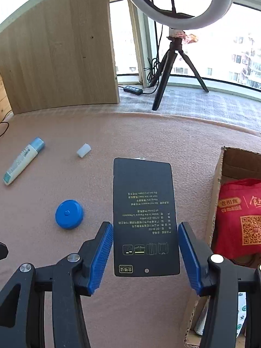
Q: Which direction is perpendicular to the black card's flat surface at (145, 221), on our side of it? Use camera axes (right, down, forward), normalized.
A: [-0.06, -0.46, -0.89]
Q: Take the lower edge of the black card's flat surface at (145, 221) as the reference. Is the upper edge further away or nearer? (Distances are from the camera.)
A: Further away.
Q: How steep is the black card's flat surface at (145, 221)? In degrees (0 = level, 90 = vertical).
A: 11 deg.
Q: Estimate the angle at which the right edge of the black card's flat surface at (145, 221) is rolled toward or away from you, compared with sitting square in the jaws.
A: 1 deg away from me.
